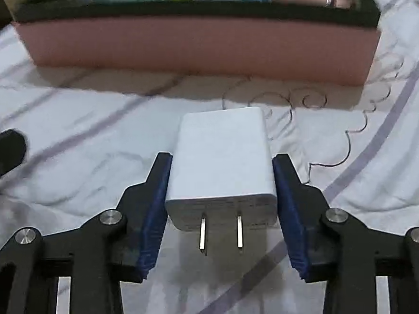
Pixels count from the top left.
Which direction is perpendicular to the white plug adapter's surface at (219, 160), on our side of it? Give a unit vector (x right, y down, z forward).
x=-0.15, y=-0.69, z=-0.71
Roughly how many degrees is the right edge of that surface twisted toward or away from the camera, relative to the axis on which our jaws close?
7° toward
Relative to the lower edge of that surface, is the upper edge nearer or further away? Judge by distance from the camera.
further away
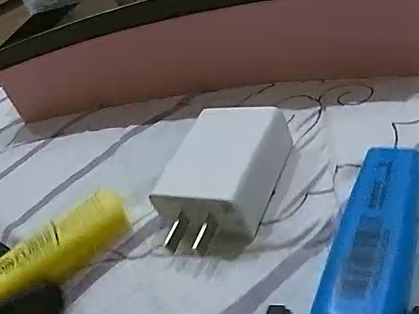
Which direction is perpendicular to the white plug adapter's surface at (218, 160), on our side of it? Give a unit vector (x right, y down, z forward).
x=-0.35, y=-0.71, z=-0.60
